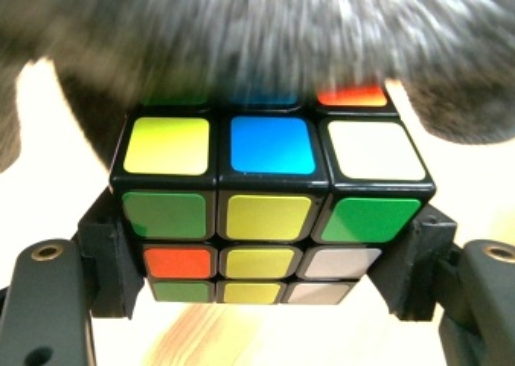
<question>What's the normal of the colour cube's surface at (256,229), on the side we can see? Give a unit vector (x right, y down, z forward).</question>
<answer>x=0.06, y=0.73, z=-0.68</answer>
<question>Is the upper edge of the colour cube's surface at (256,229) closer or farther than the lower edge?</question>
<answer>closer</answer>
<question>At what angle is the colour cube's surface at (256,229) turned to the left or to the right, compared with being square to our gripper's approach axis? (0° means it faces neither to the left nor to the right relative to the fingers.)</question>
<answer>to the left by 2 degrees</answer>
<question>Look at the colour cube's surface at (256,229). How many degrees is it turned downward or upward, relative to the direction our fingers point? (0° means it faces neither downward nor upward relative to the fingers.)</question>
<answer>downward by 29 degrees</answer>
